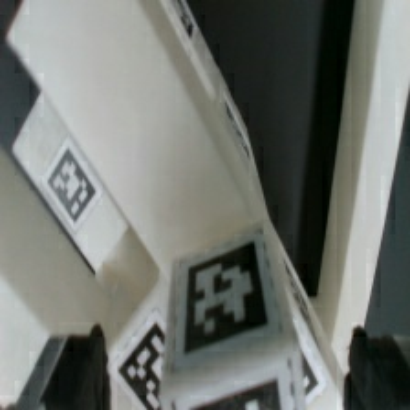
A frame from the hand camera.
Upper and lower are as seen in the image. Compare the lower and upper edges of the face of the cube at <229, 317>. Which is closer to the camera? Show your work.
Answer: Normal (right, down, forward): [-0.28, -0.87, -0.41]
Result: the lower edge
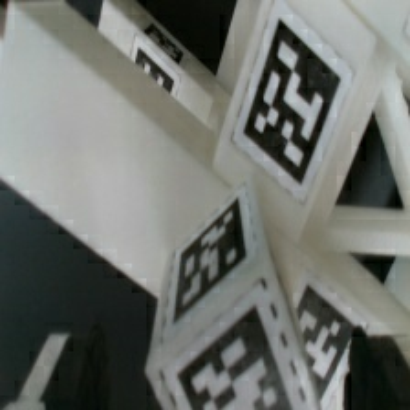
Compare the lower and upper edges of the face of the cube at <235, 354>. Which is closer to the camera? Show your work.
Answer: Normal (right, down, forward): [-0.03, 0.37, -0.93]
Result: the upper edge
